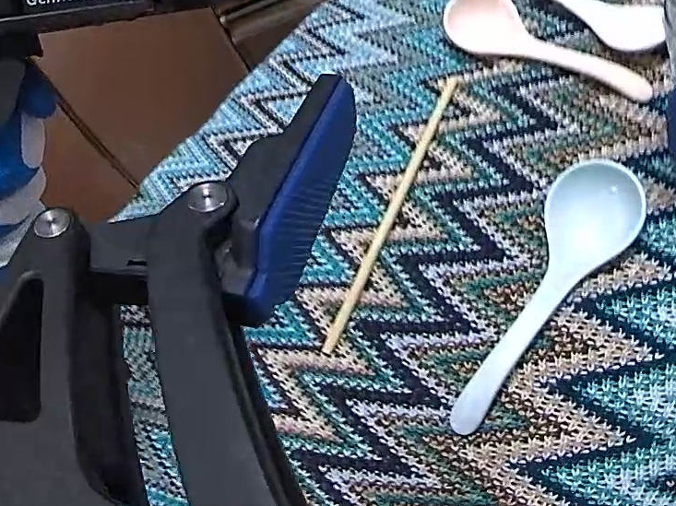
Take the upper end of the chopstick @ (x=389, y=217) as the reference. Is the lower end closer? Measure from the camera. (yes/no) yes
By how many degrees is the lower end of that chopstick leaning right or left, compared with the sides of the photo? left by 25 deg
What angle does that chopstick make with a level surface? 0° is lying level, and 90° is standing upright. 1 deg
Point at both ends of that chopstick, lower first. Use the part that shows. (x=325, y=355) and (x=454, y=77)
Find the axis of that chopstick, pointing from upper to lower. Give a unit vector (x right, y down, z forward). [-0.43, 0.87, -0.24]
